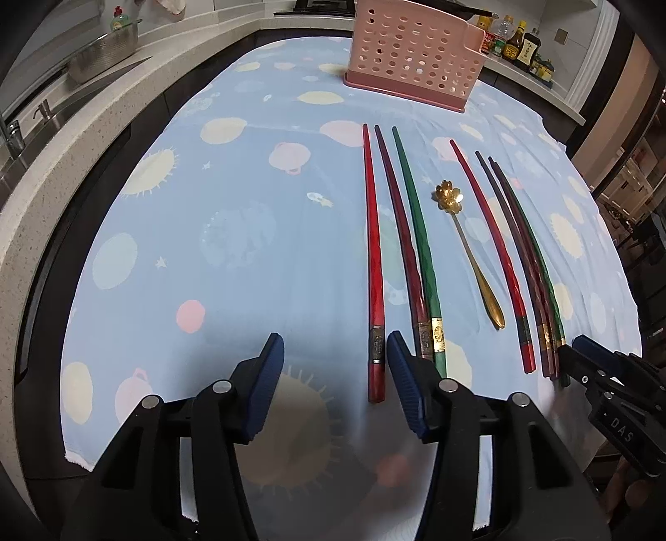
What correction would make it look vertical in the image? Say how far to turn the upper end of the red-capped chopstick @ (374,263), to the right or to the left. Turn it right by 3°.
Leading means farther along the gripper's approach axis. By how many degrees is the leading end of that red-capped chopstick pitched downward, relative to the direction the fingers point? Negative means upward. -47
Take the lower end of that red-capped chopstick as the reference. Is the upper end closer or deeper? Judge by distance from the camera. Deeper.
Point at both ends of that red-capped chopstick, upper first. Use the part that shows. (364,124) and (376,403)
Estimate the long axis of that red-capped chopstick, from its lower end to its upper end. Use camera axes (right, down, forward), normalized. x=0.04, y=-0.89, z=0.46
